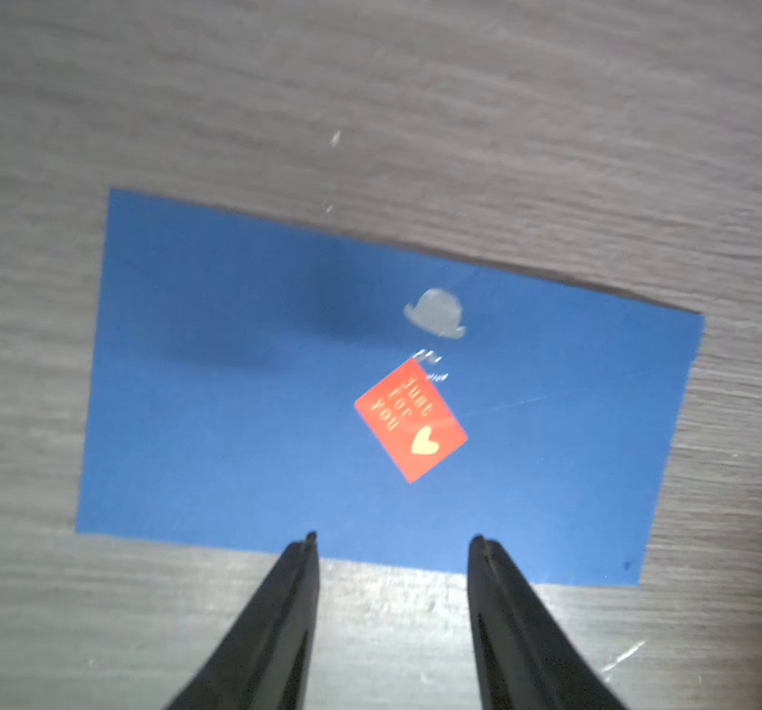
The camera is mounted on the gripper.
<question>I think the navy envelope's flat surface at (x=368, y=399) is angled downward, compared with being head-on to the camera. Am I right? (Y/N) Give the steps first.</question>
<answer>Normal (right, down, forward): x=0.12, y=0.15, z=-0.98
Result: Y</answer>
